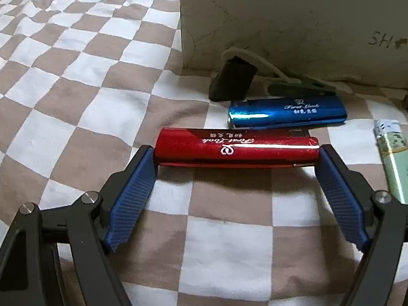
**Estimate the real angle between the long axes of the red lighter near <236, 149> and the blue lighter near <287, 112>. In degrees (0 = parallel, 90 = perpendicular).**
11°

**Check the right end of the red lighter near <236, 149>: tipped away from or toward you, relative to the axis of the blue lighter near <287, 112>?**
toward me

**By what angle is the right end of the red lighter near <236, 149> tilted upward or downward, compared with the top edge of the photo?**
downward by 2°

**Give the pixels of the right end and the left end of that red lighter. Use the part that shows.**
<319, 149> and <154, 144>

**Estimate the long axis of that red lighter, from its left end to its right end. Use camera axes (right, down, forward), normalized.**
(0.99, 0.05, -0.16)

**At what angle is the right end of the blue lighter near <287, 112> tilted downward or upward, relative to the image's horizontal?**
upward by 3°

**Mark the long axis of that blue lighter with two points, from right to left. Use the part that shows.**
<346, 108> and <228, 115>

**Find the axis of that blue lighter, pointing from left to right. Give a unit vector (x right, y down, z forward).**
(1.00, -0.04, 0.02)

